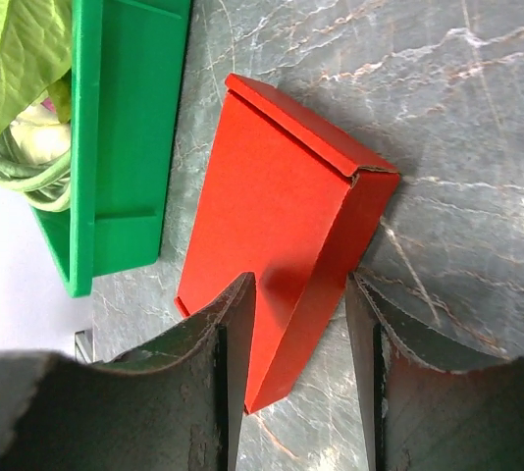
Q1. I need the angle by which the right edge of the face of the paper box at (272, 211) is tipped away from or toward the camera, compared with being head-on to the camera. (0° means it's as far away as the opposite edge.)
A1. 52° toward the camera

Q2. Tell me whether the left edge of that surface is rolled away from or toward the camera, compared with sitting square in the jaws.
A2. away from the camera

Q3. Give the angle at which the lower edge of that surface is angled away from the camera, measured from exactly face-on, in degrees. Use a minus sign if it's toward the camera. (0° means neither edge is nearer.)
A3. 3

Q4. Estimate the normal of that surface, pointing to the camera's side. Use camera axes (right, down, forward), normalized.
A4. x=-0.81, y=0.08, z=-0.59

